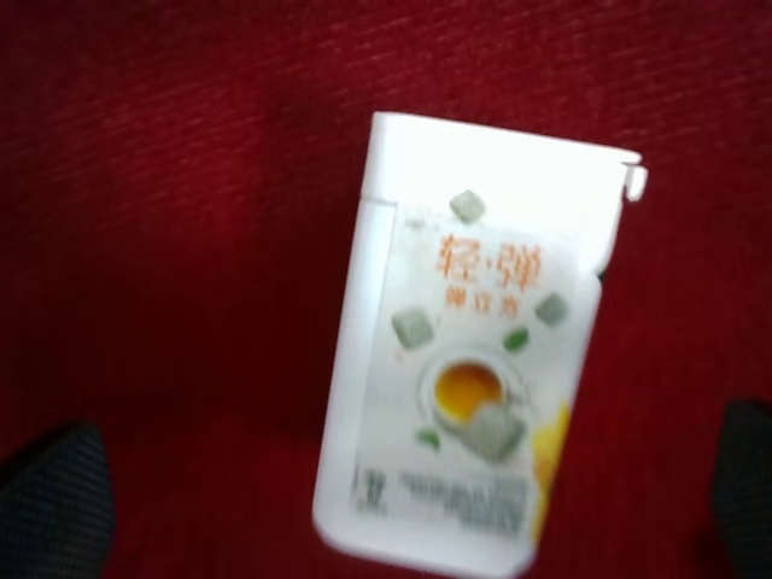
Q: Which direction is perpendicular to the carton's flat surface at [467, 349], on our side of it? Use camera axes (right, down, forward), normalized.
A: [-0.09, 0.22, -0.97]
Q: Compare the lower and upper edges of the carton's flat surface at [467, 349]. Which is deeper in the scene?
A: Lower
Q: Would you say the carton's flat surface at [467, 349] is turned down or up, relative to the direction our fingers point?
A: Up
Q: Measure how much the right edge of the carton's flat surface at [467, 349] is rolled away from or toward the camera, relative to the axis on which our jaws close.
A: Toward by 5°
